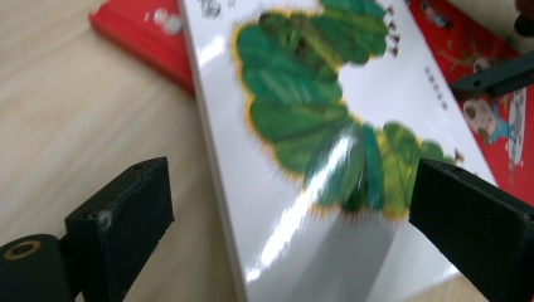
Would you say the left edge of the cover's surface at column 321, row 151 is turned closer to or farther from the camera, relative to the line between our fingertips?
Closer.

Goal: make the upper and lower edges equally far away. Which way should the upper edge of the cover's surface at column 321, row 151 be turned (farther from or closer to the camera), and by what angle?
Turn it 21° closer to the camera.

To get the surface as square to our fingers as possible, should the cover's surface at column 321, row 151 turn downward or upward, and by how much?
Turn it 37° down.

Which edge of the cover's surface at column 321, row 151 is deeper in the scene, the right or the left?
Right.

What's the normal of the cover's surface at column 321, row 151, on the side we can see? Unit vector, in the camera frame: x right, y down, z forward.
[0.26, -0.32, -0.91]

